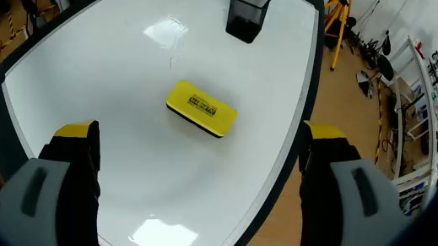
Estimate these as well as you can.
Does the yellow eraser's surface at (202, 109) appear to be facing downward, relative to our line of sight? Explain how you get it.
Normal (right, down, forward): x=0.17, y=-0.24, z=-0.95
Result: no

